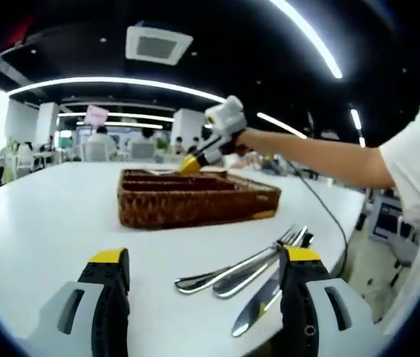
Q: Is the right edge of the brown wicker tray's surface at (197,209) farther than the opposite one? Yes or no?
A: yes
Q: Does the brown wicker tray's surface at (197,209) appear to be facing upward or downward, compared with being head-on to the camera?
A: down
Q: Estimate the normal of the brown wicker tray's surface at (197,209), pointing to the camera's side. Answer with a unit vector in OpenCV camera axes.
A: x=0.50, y=0.12, z=-0.86
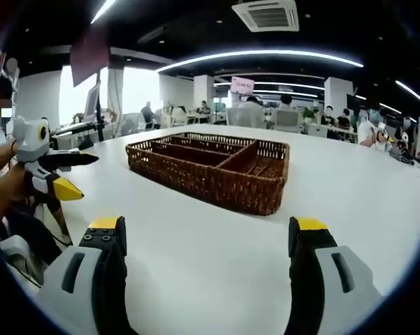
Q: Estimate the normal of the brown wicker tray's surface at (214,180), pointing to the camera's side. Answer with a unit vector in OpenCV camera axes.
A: x=-0.50, y=0.28, z=-0.82
